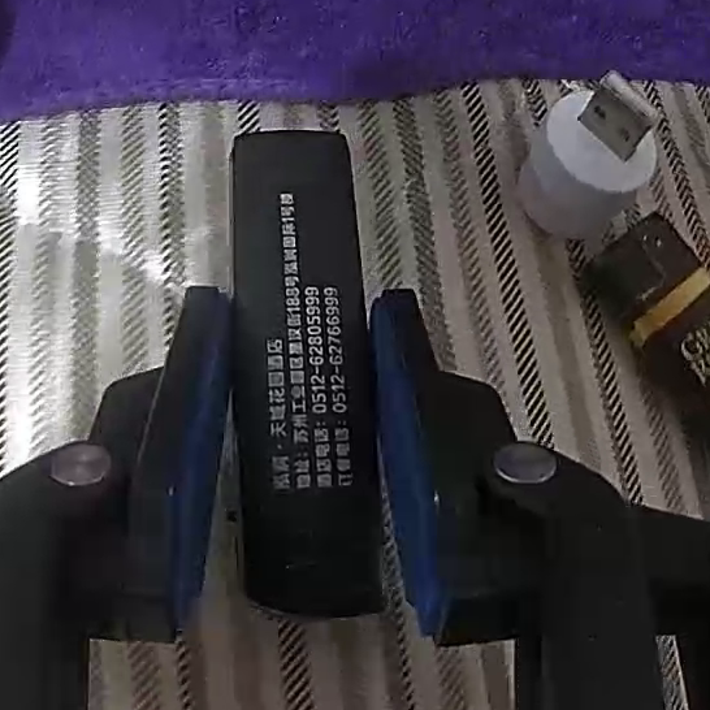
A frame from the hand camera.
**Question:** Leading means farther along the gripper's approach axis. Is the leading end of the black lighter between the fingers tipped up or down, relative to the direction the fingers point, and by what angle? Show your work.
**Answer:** Ends: upper (298, 128); lower (313, 620)
Axis, lower to upper (right, down, forward): x=-0.05, y=-0.96, z=0.28
Fingers: x=-0.08, y=-0.54, z=0.83
Result: 41 degrees up.

